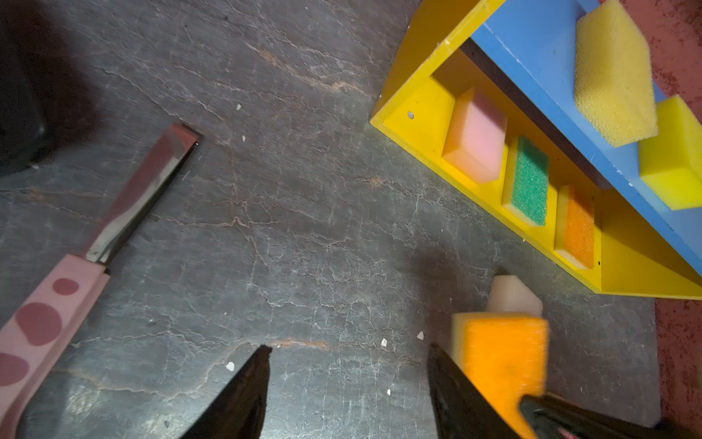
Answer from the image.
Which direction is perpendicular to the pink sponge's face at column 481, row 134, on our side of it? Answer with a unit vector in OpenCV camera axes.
x=0.42, y=-0.18, z=-0.89
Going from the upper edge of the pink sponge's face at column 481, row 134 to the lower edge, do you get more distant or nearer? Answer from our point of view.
Nearer
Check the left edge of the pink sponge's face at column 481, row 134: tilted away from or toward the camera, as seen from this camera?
Toward the camera
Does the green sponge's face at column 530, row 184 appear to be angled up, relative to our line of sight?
Yes
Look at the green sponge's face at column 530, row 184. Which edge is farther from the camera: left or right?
The right edge
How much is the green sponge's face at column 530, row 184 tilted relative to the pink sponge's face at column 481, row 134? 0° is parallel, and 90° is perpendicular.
1 degree
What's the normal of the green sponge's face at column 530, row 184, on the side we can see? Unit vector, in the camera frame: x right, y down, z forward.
x=0.41, y=-0.17, z=-0.90
